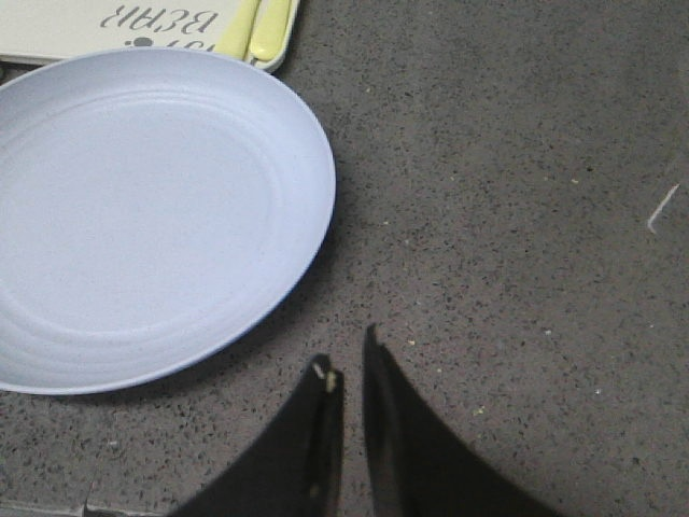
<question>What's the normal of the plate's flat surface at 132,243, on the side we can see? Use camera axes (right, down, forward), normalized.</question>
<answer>x=0.00, y=-0.54, z=-0.84</answer>
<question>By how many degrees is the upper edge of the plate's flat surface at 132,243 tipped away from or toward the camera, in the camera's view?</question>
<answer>37° away</answer>
